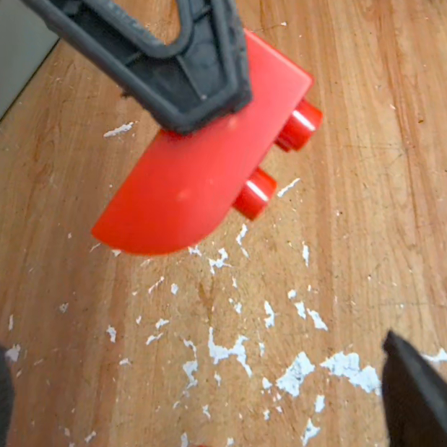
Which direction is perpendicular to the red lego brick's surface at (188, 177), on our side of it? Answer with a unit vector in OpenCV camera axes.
x=-0.21, y=0.11, z=-0.97
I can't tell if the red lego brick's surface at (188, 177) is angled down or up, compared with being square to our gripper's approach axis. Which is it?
up
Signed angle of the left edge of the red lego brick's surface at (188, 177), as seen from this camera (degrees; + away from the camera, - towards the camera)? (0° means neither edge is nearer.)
16
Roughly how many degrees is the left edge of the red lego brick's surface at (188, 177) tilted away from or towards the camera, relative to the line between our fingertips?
away from the camera by 17 deg
